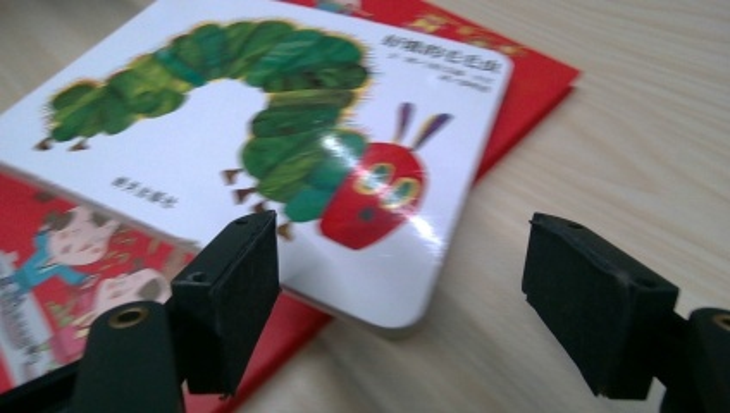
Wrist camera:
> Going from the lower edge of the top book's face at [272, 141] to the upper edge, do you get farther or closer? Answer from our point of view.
Farther.
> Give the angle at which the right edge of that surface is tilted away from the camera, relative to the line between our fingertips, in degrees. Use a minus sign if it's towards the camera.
-2
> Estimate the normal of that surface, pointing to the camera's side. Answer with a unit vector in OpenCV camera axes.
[-0.03, -0.54, -0.84]
